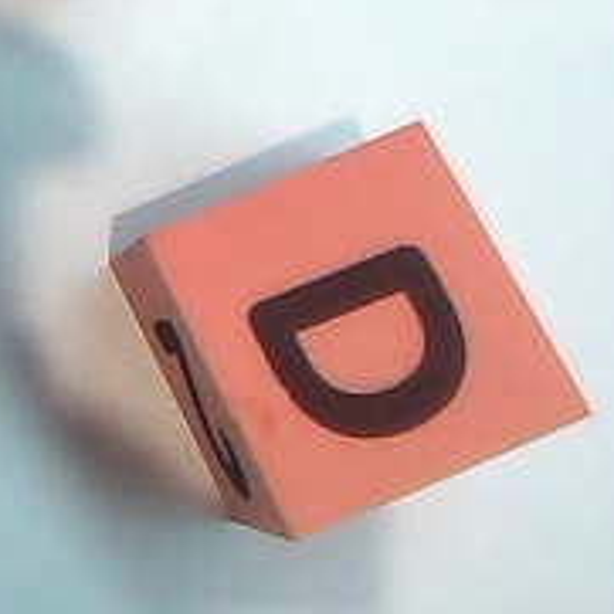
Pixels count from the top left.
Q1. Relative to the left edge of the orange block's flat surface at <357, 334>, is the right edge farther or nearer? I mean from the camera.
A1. Farther

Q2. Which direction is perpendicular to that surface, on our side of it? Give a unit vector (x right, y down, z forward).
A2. x=0.22, y=-0.05, z=-0.97

